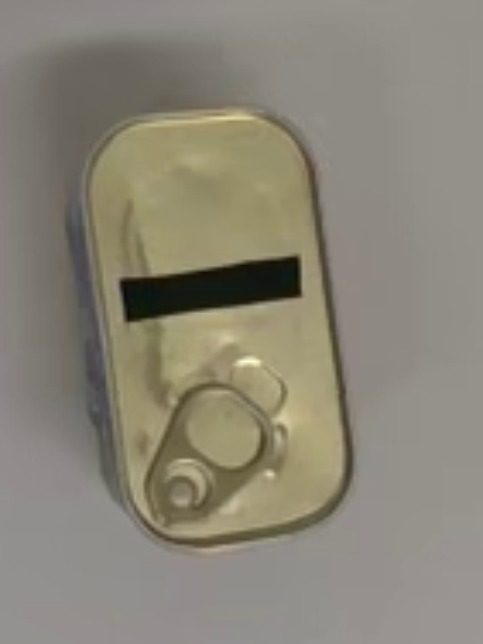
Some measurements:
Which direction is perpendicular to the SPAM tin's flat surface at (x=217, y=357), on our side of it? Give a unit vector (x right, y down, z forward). x=0.24, y=-0.08, z=-0.97
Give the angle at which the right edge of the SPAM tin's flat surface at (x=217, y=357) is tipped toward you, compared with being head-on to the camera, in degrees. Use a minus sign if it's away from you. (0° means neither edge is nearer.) -13
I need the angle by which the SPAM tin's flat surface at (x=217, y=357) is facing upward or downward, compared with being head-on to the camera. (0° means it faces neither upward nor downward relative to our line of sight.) 3° up.
